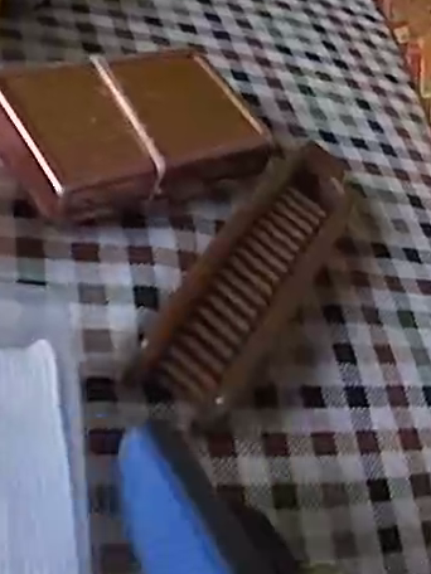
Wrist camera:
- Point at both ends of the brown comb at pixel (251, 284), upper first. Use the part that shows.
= (328, 153) and (165, 411)
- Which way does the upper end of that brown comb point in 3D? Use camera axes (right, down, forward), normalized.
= [0.41, -0.57, 0.71]
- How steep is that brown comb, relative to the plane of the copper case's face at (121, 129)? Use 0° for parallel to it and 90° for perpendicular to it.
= 4°
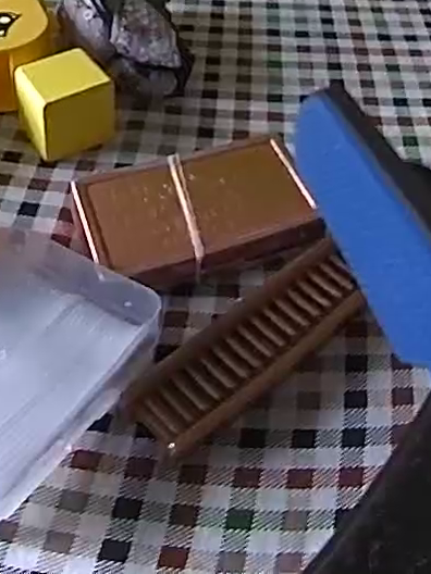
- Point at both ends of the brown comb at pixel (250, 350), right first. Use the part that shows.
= (350, 260) and (141, 431)
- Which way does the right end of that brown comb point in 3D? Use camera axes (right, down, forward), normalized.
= [0.71, -0.55, 0.45]
